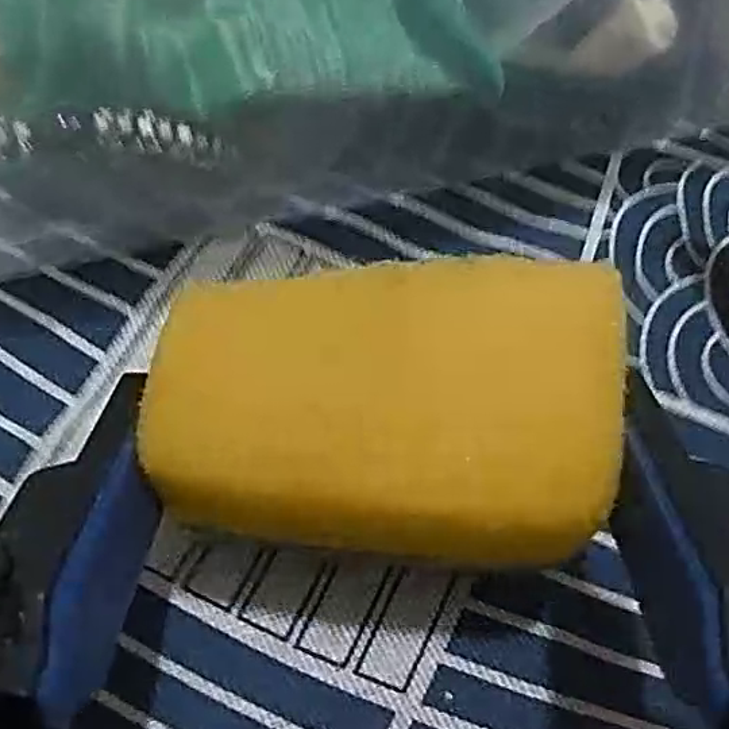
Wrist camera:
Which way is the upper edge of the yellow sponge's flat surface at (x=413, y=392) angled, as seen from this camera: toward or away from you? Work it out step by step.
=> Normal (right, down, forward): (-0.01, -0.36, -0.93)
Result: Away
